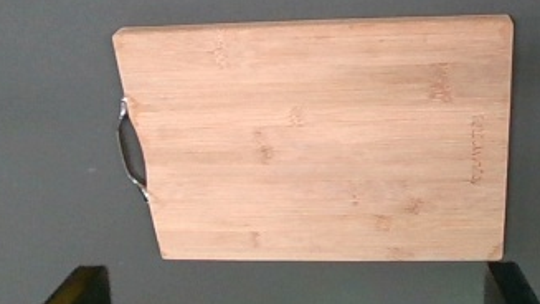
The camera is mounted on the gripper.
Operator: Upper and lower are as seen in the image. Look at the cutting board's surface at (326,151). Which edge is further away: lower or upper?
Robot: the lower edge
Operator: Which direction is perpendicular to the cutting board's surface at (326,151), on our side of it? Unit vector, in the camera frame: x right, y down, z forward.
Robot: [-0.18, 0.52, -0.83]
